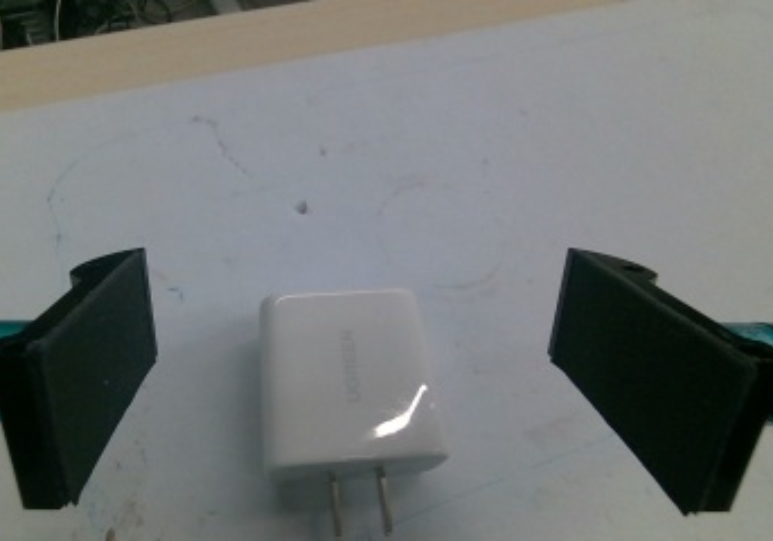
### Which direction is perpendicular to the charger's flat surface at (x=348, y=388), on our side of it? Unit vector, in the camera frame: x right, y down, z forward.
(0.16, -0.54, -0.83)

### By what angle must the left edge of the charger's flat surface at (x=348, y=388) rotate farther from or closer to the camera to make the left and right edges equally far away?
Turn it 6 deg farther from the camera

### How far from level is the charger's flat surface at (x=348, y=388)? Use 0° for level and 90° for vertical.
1 deg

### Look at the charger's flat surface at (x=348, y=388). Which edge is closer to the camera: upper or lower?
Lower

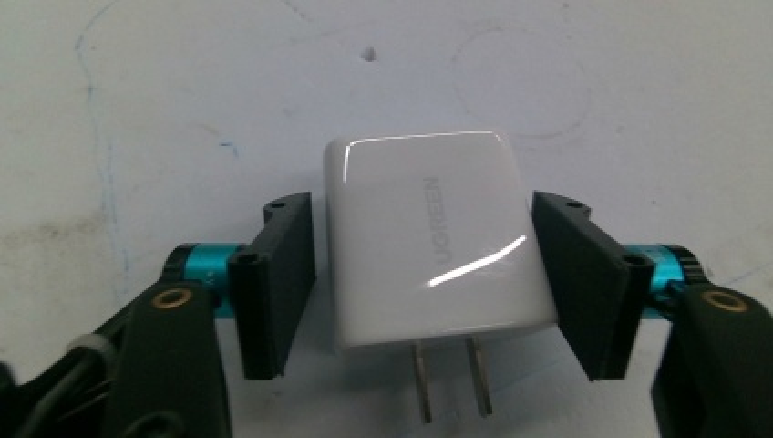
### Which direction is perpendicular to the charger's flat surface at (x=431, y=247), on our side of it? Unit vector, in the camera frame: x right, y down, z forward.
(0.05, -0.41, -0.91)

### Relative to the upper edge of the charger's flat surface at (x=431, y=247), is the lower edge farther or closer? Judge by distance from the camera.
Closer

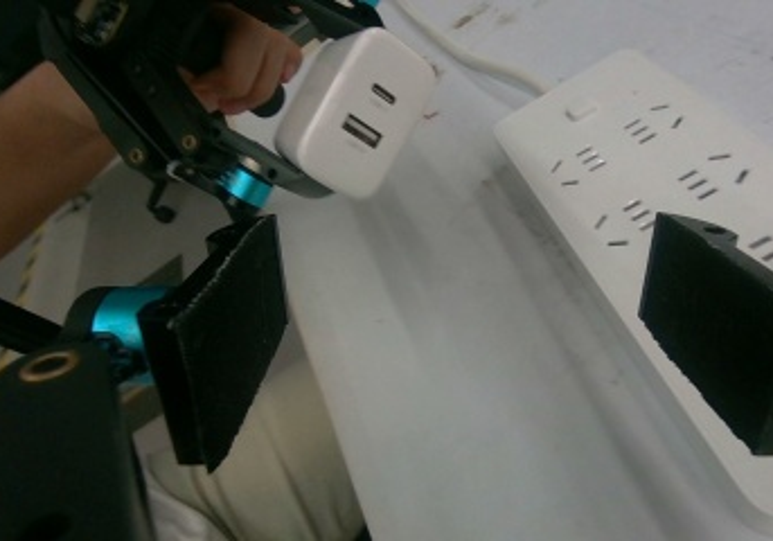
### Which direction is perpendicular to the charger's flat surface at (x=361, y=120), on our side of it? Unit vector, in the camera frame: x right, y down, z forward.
(0.24, 0.27, -0.93)

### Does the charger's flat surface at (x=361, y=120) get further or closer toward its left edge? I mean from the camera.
Closer

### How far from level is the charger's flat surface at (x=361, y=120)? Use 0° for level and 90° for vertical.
67 deg

